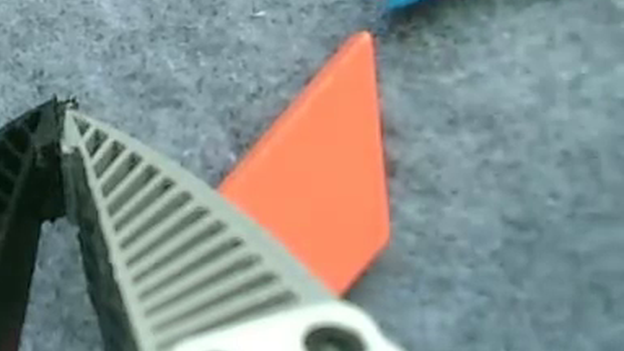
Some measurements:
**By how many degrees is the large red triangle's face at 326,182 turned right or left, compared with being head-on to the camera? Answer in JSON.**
{"direction": "right", "degrees": 14}

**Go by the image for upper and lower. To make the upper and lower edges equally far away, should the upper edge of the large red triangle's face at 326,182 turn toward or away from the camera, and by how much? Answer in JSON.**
{"turn": "away", "degrees": 7}

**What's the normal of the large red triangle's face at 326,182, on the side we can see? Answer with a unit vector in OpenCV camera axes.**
x=0.22, y=0.11, z=-0.97

